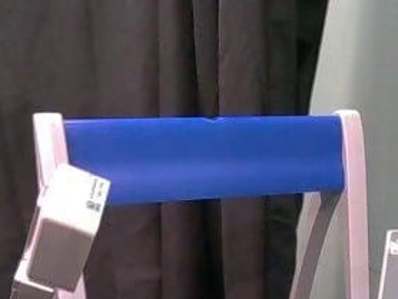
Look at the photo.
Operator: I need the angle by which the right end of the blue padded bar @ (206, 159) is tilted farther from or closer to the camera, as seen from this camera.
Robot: 21° farther
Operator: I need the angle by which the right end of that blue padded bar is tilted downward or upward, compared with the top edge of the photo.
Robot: 1° up
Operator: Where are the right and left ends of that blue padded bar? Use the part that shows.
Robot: (344, 156) and (68, 162)
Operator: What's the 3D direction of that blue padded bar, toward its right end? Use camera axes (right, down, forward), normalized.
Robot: x=0.95, y=-0.02, z=0.32
